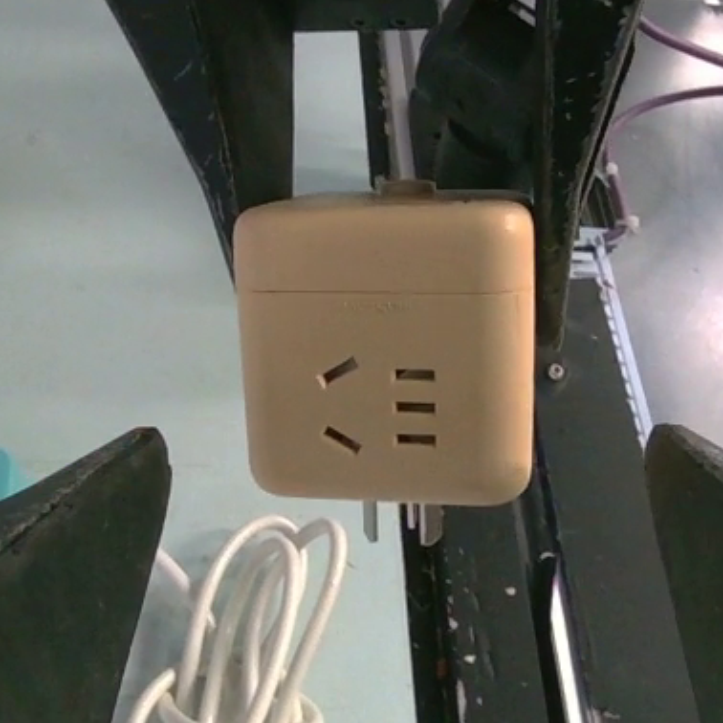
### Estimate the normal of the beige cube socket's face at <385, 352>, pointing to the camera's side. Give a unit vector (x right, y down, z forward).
(-0.19, 0.26, -0.95)

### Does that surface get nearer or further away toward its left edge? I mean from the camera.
further away

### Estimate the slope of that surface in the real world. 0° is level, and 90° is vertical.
50°

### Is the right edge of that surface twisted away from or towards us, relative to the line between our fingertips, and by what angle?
towards by 7°

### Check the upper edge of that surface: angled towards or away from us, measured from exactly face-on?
towards

